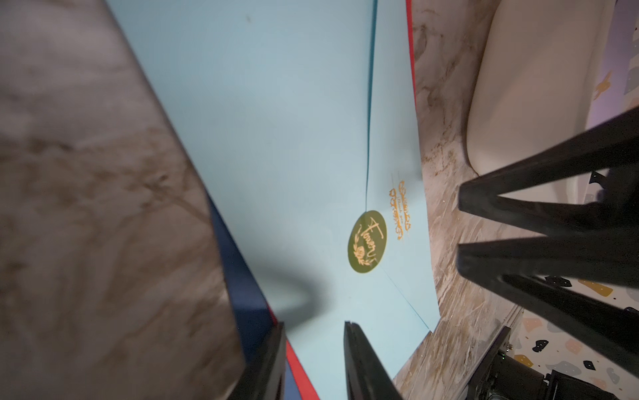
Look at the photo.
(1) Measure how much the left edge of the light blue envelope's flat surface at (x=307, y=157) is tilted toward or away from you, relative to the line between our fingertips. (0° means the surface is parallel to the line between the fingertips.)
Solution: 37° toward me
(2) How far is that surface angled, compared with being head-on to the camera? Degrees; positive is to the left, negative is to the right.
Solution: -35
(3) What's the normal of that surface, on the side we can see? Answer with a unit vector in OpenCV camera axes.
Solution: [0.62, 0.16, -0.77]
